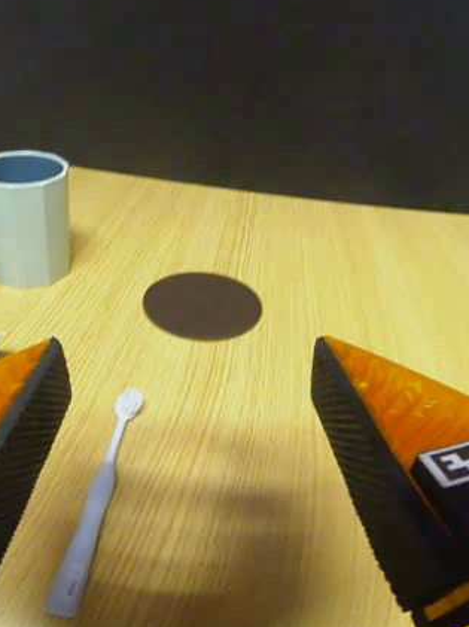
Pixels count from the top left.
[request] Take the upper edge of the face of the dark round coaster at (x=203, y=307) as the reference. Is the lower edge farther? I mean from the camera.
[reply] No.
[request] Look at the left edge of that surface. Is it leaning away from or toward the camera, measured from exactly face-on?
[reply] Toward.
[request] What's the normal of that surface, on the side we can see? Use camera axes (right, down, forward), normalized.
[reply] x=0.13, y=-0.74, z=-0.66
